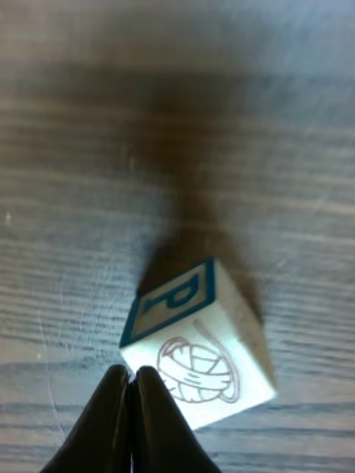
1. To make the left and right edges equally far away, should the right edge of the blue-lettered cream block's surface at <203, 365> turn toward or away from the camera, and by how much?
turn it toward the camera by 3 degrees
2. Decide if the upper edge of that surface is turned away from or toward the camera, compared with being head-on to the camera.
toward the camera
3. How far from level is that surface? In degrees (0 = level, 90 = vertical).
6 degrees
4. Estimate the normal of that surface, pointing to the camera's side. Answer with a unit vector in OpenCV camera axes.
x=0.00, y=0.25, z=-0.97
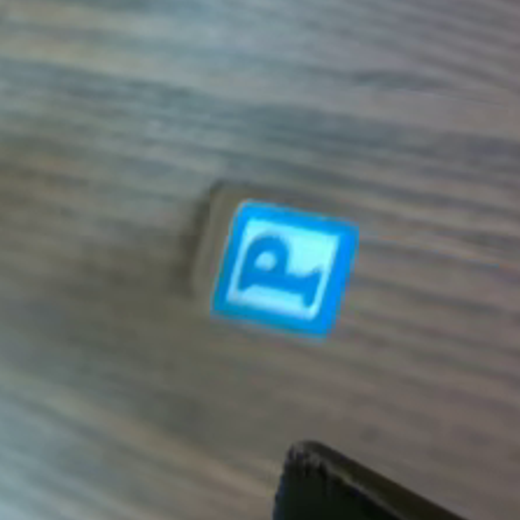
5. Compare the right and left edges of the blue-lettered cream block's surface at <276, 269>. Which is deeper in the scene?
the right edge
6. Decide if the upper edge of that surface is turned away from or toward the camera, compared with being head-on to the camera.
toward the camera
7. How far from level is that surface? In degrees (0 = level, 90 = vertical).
2 degrees
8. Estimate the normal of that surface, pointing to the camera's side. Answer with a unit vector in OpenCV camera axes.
x=0.19, y=0.23, z=-0.95
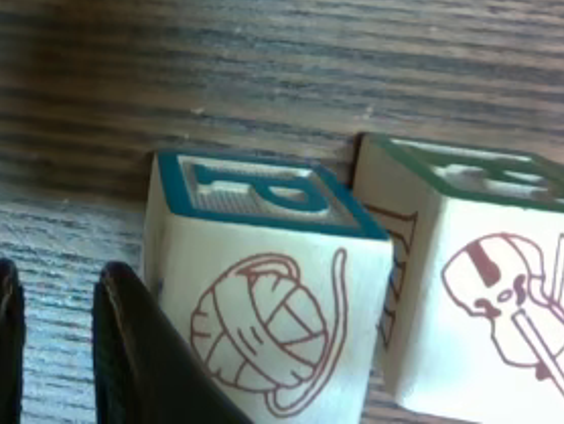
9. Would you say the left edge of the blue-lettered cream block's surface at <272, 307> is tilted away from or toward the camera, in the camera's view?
toward the camera
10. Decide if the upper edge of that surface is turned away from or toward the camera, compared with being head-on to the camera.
toward the camera
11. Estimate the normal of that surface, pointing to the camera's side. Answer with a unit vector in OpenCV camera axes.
x=0.23, y=0.31, z=-0.92
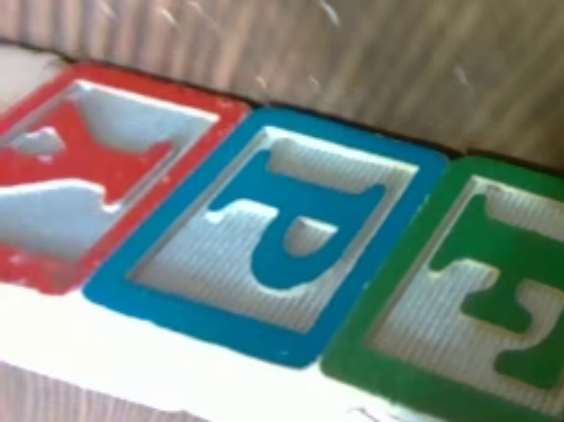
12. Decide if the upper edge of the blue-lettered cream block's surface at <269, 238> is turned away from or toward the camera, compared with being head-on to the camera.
away from the camera
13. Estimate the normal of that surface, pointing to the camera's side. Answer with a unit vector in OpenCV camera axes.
x=-0.38, y=-0.48, z=-0.79
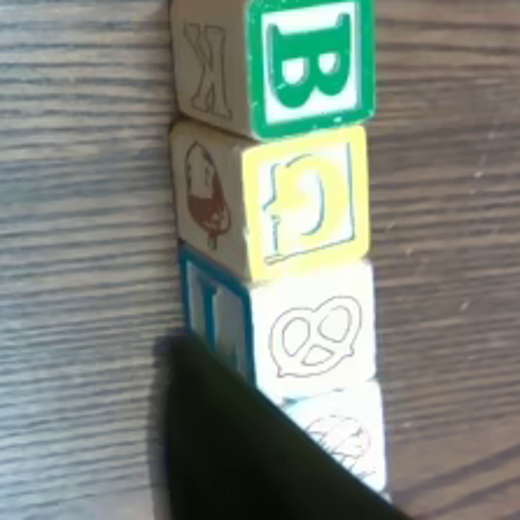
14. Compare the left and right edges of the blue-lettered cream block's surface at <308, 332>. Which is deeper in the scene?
the right edge
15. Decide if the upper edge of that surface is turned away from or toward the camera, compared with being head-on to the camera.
toward the camera
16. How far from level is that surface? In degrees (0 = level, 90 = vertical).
2 degrees
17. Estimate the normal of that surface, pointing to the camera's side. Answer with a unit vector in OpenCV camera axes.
x=0.53, y=0.32, z=-0.79
